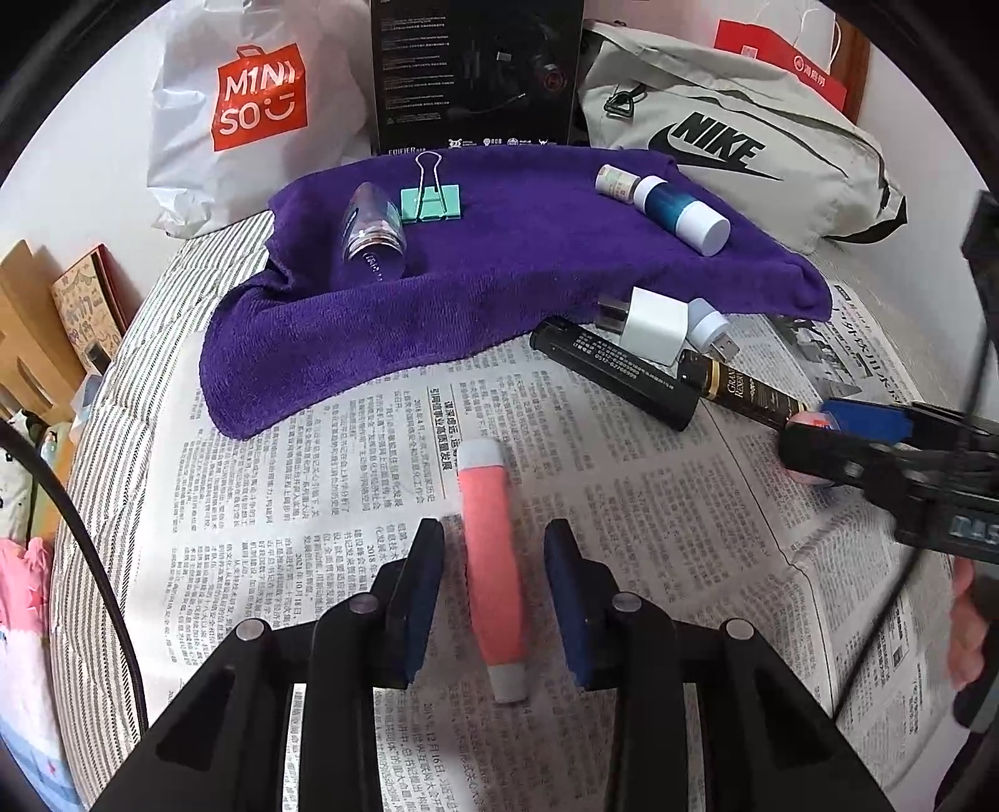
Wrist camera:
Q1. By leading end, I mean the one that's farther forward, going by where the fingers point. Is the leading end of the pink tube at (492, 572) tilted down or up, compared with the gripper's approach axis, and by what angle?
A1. Up by 42 degrees.

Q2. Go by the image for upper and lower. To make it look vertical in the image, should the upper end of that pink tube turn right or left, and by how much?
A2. Turn it right by 7 degrees.

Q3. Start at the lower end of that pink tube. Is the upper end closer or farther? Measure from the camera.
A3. Farther.

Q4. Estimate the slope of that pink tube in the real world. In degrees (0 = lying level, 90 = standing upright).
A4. 0 degrees.

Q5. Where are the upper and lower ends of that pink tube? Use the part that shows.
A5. (475, 438) and (510, 703)

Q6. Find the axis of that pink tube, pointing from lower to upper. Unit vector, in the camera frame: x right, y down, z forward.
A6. x=-0.13, y=-0.80, z=0.59

